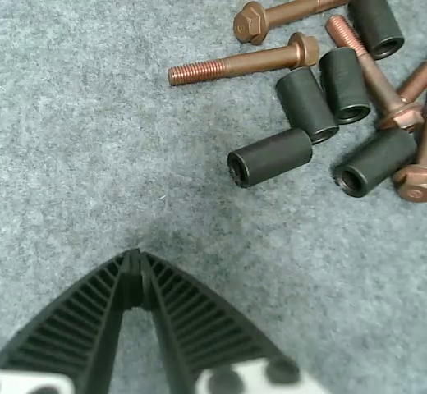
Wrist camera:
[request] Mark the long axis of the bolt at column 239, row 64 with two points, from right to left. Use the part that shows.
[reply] column 319, row 50 and column 168, row 78
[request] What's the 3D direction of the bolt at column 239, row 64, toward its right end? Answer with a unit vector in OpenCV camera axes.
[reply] [0.96, -0.19, 0.18]
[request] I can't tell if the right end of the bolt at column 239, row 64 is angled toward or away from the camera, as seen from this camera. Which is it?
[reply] Away
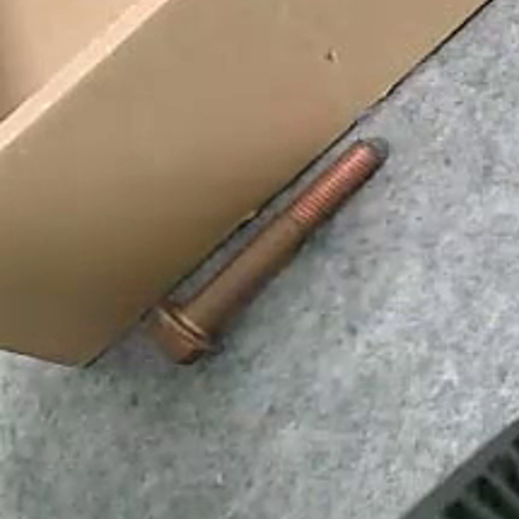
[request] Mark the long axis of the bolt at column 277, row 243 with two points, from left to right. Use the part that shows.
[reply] column 164, row 354 and column 382, row 140
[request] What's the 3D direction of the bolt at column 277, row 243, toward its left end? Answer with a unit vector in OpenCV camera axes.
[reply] [-0.66, 0.73, 0.17]
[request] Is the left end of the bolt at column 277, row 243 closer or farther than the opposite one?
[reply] Farther
